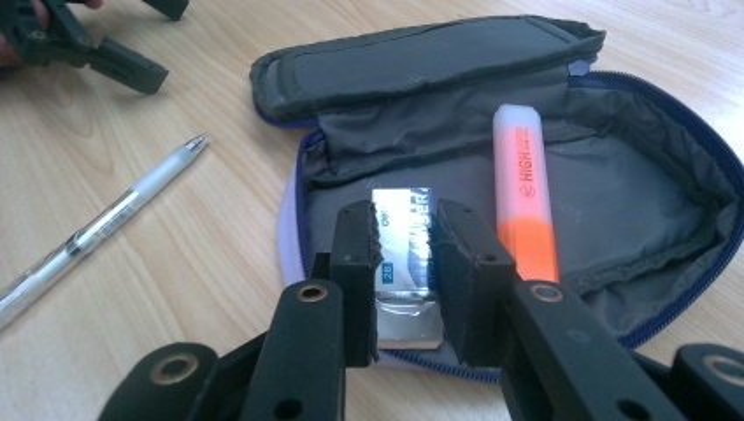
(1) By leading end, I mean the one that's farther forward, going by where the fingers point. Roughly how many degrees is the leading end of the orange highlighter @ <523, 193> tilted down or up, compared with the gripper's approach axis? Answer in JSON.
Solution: {"direction": "up", "degrees": 39}
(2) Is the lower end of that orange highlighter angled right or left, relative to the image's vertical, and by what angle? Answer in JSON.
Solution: {"direction": "right", "degrees": 6}
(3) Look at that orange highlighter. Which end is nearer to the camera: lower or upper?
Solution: lower
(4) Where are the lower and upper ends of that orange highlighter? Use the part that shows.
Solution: <533, 283> and <513, 103>
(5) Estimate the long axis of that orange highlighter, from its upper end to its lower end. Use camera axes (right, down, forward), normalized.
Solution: x=-0.13, y=0.83, z=-0.55
